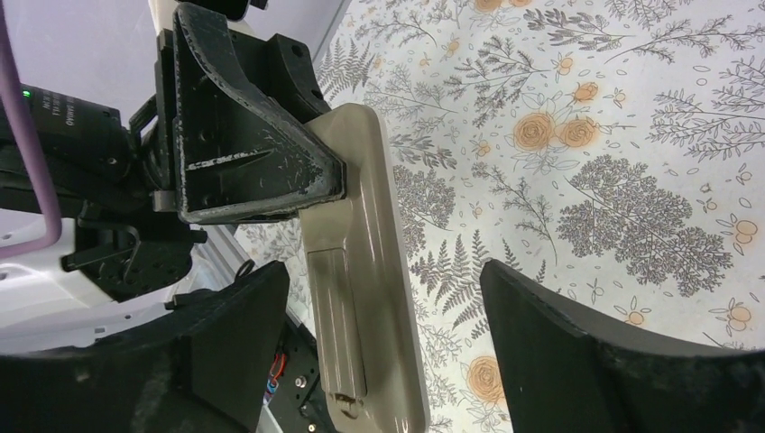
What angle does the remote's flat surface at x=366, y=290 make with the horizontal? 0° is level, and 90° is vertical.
21 deg.

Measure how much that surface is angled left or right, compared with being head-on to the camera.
Left by 23 deg.

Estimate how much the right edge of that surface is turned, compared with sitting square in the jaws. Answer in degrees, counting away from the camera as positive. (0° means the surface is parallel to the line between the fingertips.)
-20

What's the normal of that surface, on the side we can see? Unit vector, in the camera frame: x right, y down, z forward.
[-0.35, 0.00, -0.94]

